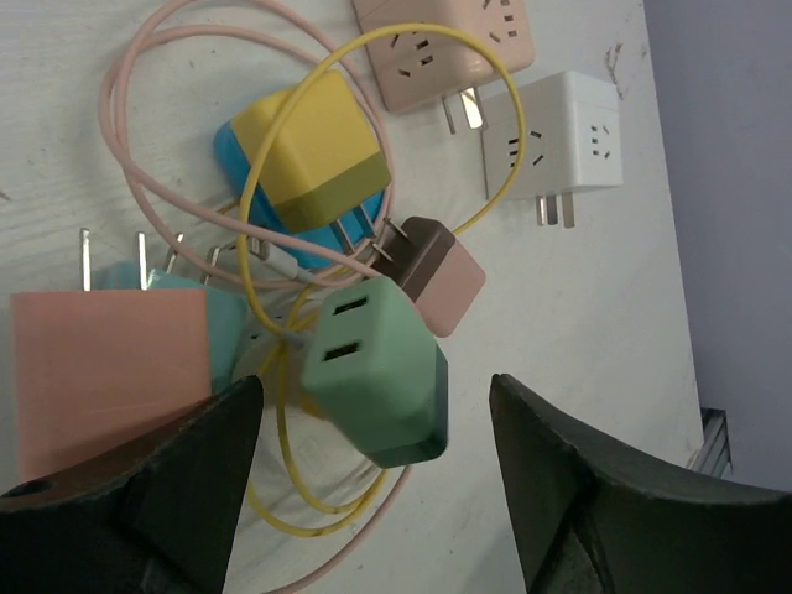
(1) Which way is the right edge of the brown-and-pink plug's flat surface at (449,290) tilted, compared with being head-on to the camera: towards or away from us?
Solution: Away.
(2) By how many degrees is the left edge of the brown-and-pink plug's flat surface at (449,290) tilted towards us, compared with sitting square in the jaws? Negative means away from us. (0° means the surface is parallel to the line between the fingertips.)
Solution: 39
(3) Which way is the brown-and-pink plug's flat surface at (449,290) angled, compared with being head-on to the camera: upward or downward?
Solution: Down.
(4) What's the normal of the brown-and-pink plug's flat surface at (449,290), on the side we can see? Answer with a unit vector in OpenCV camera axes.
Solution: x=0.62, y=0.21, z=-0.75
